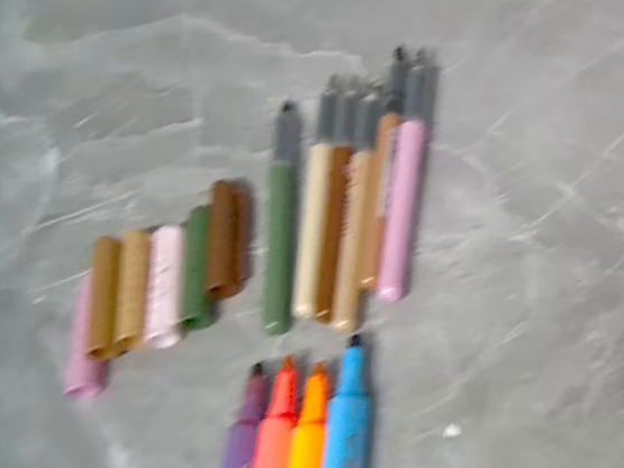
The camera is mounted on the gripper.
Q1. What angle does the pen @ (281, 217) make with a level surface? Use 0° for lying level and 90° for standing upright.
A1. 3°.

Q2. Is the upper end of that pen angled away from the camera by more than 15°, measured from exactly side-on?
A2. Yes.

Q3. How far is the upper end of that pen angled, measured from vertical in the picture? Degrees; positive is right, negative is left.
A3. 2

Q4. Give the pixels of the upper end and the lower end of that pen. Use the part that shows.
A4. (286, 101) and (276, 334)

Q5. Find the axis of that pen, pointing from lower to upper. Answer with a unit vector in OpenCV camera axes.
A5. x=0.00, y=-0.82, z=0.57

